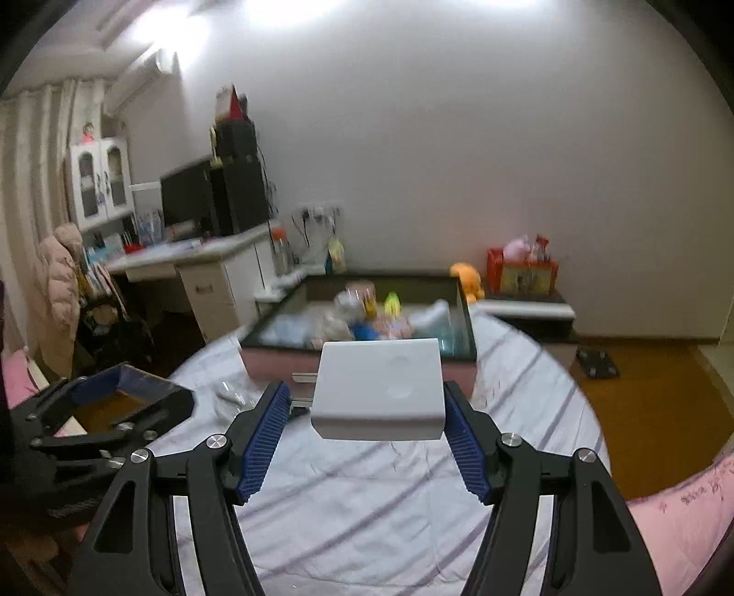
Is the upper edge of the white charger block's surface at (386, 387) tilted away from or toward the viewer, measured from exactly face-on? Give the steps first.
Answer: Normal (right, down, forward): [-0.05, -0.73, -0.69]
Result: Away.
